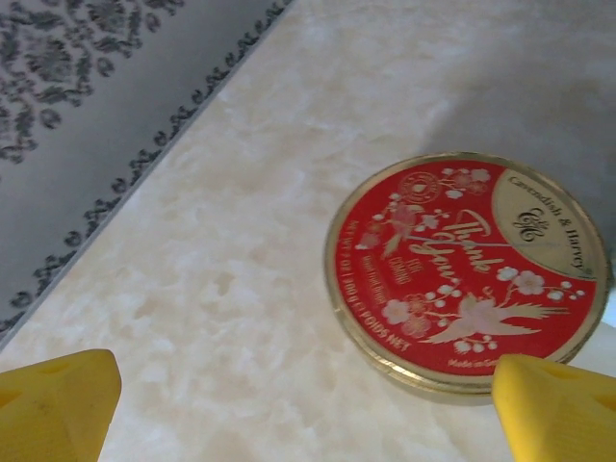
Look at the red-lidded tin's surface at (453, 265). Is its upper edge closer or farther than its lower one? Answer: Farther.
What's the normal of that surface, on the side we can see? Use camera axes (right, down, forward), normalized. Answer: x=-0.23, y=-0.53, z=-0.82
